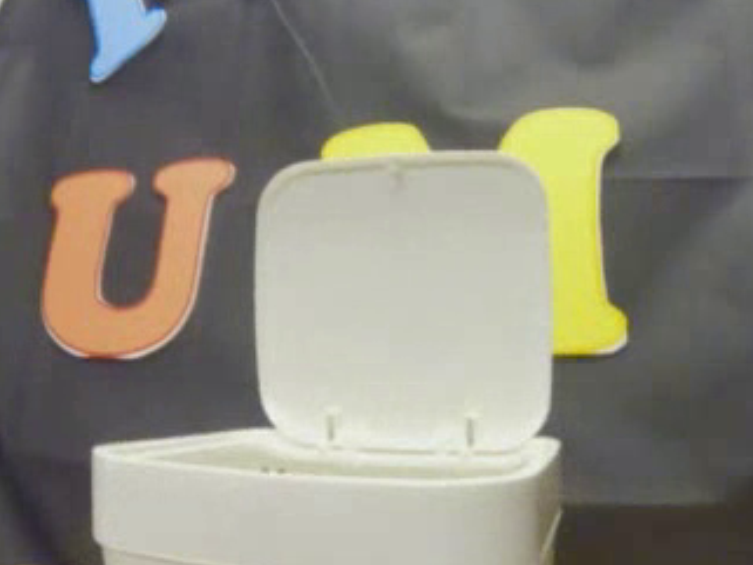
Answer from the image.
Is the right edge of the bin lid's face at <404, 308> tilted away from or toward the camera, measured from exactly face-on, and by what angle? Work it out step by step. Normal (right, down, forward): [-0.32, -0.04, -0.95]
Result: 16 degrees toward
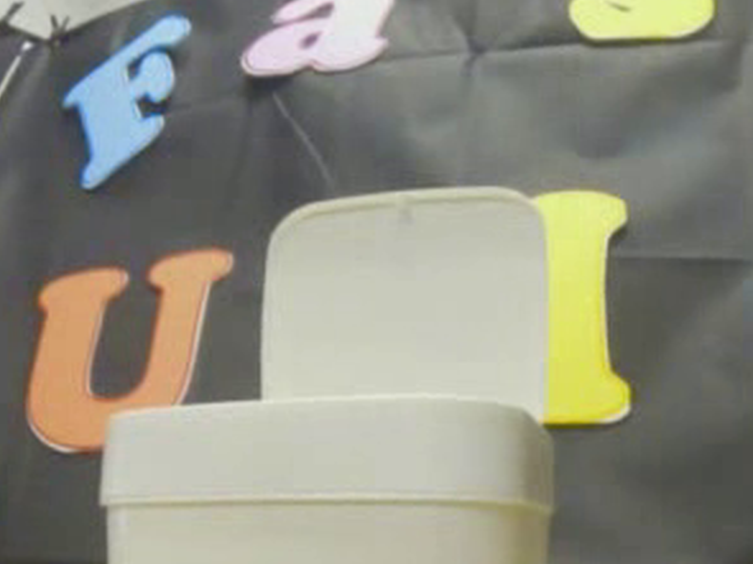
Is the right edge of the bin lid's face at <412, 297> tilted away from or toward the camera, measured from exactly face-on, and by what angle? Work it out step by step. Normal (right, down, forward): [-0.31, -0.25, -0.92]
Result: 16 degrees toward
